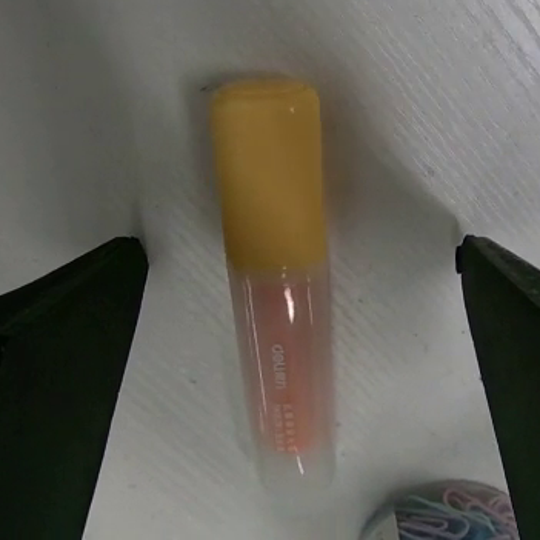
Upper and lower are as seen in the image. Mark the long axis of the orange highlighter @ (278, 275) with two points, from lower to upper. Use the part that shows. (300, 489) and (258, 79)
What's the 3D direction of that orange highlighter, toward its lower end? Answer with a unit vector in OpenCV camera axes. [0.09, 0.81, 0.59]
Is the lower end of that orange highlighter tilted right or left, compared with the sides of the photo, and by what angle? Right by 6 degrees
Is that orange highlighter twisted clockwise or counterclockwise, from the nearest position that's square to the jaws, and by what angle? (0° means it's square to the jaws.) Counterclockwise by 2 degrees
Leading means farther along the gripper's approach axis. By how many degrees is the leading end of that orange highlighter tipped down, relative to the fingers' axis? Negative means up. -67
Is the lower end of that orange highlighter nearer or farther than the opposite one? Farther
